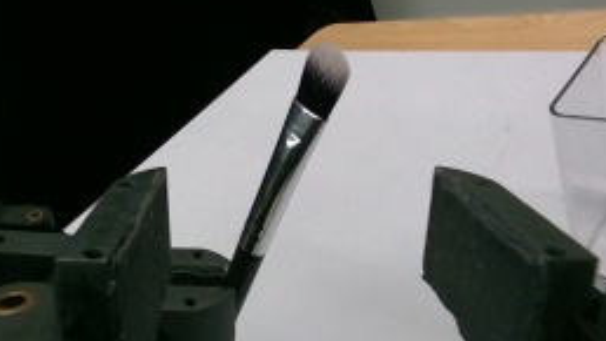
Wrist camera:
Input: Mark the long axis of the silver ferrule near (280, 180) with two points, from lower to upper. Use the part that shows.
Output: (249, 252) and (311, 108)
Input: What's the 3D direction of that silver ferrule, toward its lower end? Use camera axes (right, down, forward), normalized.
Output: x=-0.37, y=0.81, z=0.46
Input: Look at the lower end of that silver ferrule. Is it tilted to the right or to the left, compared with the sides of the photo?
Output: left
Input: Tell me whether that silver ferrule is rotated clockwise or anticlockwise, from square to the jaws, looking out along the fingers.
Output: clockwise
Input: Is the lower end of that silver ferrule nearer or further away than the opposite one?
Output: further away
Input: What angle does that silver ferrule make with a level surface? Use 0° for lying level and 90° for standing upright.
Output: 46°
